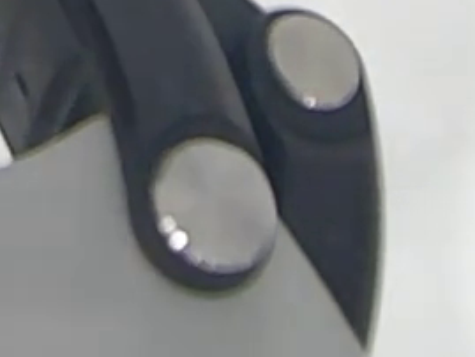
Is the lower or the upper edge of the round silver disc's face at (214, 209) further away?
upper
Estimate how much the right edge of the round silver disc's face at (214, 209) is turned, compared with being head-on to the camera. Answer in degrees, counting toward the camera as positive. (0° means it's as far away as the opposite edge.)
-19
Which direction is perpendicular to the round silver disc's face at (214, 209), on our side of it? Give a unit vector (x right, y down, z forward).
(0.33, -0.32, -0.89)
